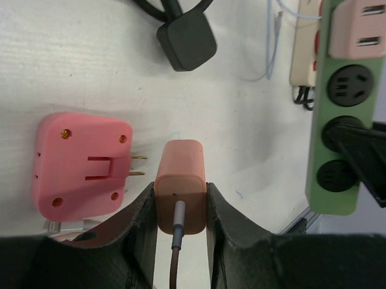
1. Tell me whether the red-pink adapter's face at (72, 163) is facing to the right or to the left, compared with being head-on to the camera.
to the right
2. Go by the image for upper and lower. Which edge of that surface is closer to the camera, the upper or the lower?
the upper edge
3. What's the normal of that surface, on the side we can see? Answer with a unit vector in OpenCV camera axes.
(0.74, 0.16, -0.66)
